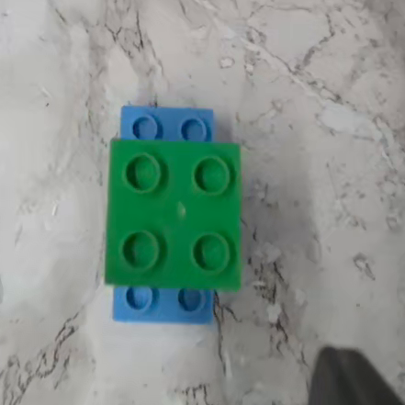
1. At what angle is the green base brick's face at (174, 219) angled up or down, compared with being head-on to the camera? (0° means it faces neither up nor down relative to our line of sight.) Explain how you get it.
Normal (right, down, forward): (0.13, 0.01, -0.99)
Result: 2° down
